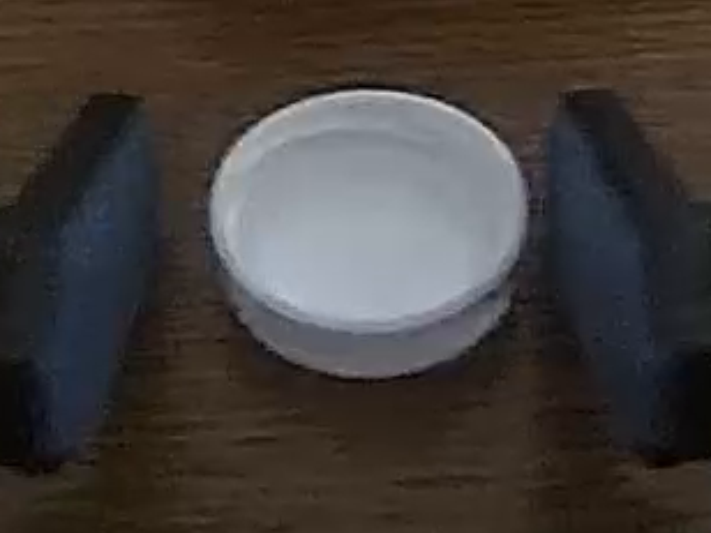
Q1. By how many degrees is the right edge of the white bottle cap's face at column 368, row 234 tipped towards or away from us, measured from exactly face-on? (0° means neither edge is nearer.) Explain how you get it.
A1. Normal (right, down, forward): x=-0.04, y=-0.40, z=-0.92
Result: towards us by 2 degrees

